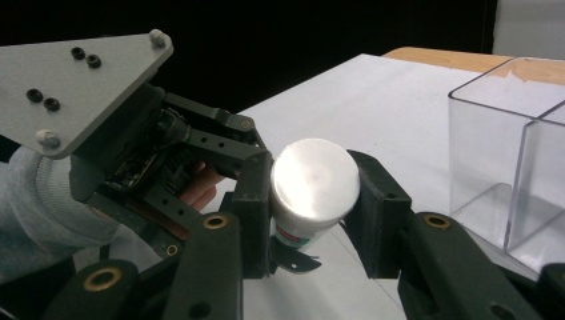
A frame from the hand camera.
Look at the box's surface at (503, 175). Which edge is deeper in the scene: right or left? Left.
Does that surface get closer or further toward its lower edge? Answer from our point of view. Further.
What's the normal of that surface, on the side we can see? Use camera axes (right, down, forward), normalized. [-0.85, 0.49, -0.19]
